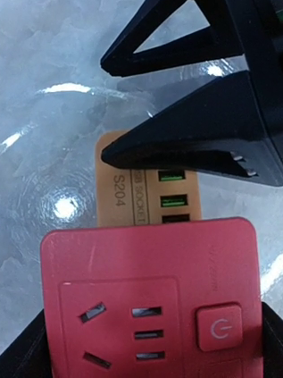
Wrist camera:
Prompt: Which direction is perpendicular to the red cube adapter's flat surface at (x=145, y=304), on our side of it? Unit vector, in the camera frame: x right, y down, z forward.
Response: [0.03, -0.11, -0.99]

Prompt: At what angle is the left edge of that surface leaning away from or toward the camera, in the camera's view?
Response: 2 deg toward

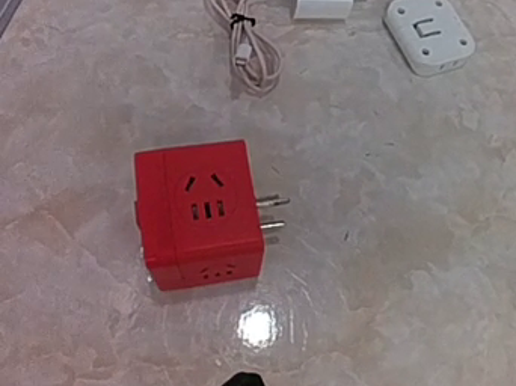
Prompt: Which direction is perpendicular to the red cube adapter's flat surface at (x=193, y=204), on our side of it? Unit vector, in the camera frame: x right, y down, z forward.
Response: [0.05, -0.38, -0.93]

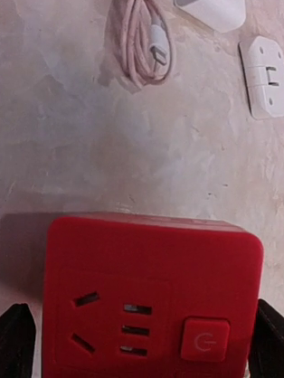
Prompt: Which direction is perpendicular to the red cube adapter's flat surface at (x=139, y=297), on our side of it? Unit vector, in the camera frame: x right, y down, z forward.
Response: [-0.06, -0.04, -1.00]

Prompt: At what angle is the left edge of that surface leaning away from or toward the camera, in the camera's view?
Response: 4 deg away

